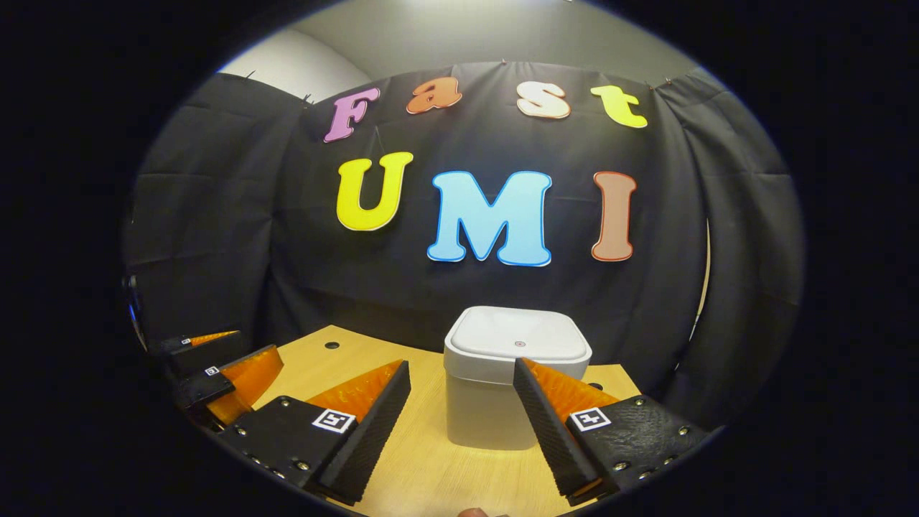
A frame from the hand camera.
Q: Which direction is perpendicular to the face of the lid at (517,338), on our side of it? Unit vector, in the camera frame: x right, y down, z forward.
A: [0.09, -0.99, -0.10]
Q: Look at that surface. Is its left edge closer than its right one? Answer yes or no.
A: Yes.
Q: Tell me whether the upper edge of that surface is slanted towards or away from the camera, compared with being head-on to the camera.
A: Away.
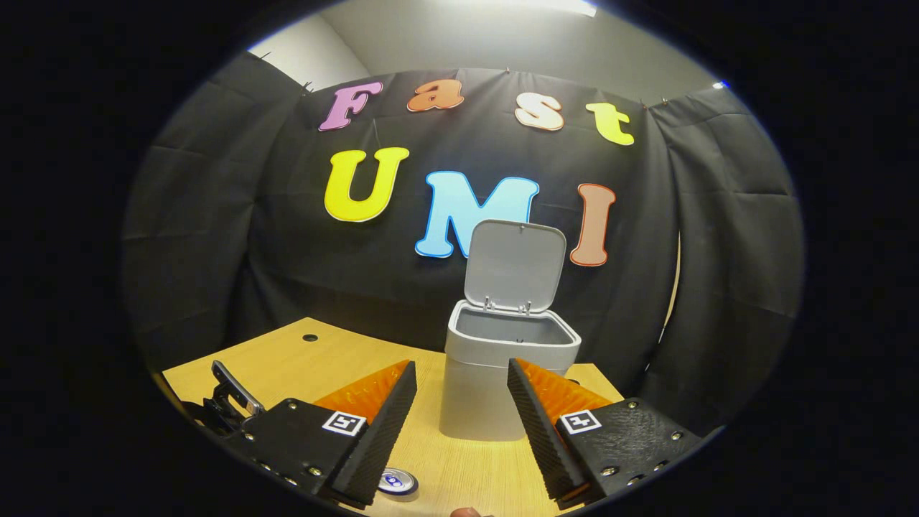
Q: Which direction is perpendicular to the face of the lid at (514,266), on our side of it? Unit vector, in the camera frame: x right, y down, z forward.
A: [-0.12, 0.20, -0.97]
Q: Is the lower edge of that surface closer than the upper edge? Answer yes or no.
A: No.
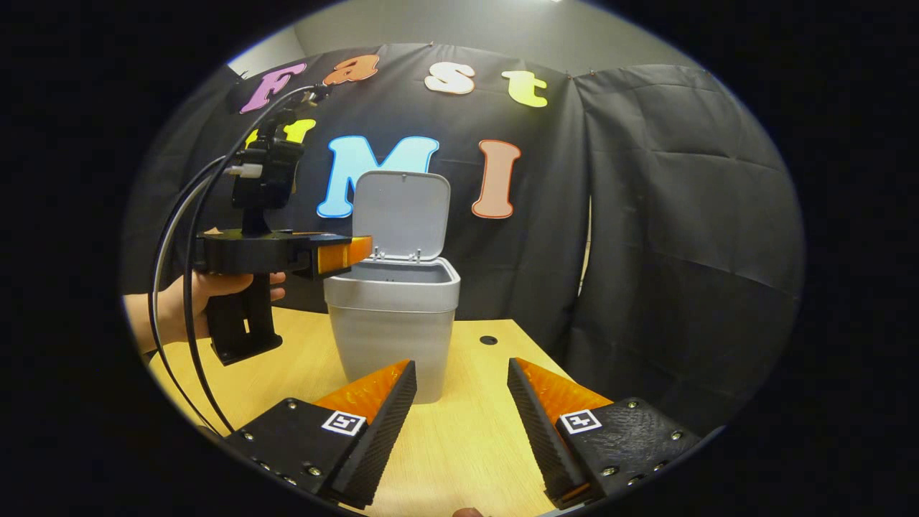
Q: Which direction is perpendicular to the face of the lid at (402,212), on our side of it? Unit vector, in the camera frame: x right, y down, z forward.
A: [0.20, 0.33, -0.92]
